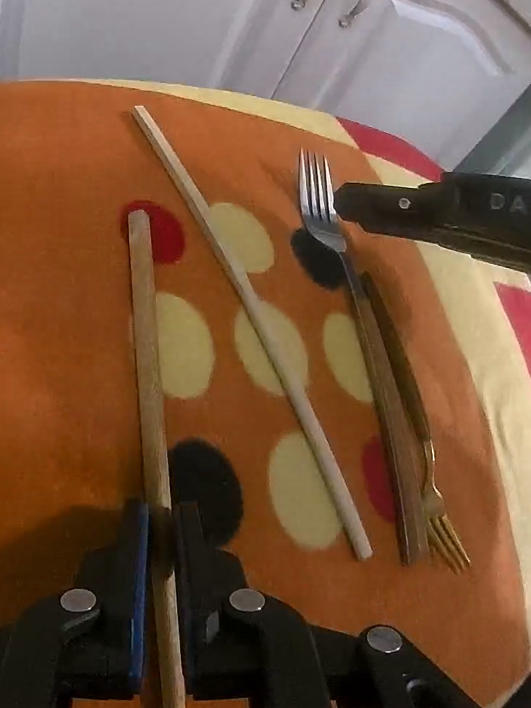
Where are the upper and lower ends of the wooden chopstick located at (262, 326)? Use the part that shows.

(134, 107) and (364, 559)

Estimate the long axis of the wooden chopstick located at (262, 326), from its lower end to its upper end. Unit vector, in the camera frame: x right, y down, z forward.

(-0.42, -0.87, 0.25)

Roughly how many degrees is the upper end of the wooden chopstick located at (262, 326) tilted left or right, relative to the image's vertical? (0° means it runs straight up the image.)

27° left

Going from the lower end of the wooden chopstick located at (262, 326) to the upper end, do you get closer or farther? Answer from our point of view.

farther

